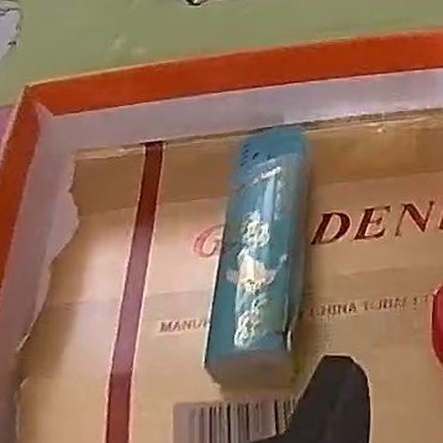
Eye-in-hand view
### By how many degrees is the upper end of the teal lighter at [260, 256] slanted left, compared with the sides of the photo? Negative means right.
-5

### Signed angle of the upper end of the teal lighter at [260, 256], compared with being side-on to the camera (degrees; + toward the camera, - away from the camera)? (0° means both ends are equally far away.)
-40

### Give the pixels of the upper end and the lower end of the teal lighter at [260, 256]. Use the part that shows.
[275, 123] and [251, 389]

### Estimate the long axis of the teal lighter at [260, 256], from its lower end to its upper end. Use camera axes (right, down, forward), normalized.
[0.12, -0.74, 0.66]

